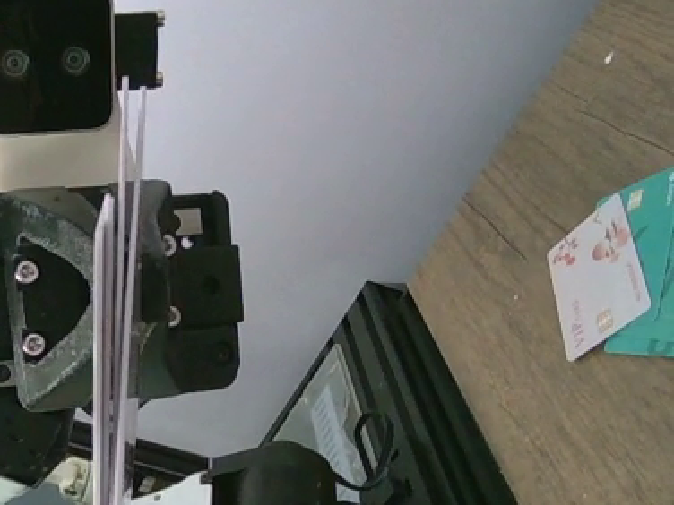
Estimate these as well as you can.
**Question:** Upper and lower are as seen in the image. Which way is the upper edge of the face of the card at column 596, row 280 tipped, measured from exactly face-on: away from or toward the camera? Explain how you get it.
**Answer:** Normal (right, down, forward): (-0.89, -0.32, -0.33)
Result: away

